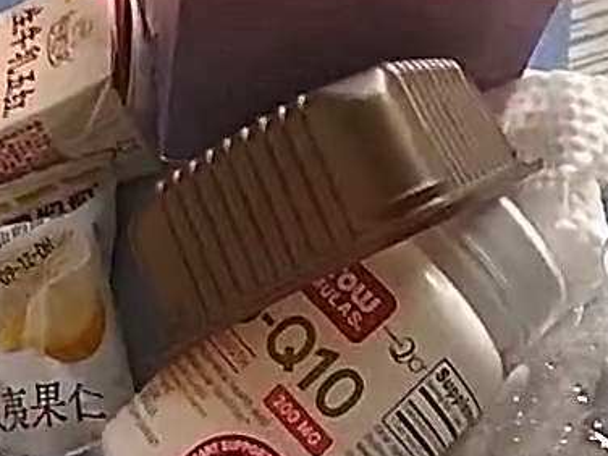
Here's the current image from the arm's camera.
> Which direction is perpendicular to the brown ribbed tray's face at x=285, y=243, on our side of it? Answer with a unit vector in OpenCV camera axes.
x=-0.48, y=0.10, z=-0.87
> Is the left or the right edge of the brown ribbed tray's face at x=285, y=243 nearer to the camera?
the right edge
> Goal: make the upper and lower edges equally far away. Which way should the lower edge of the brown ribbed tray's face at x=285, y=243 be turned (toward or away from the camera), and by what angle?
turn it toward the camera by 7 degrees
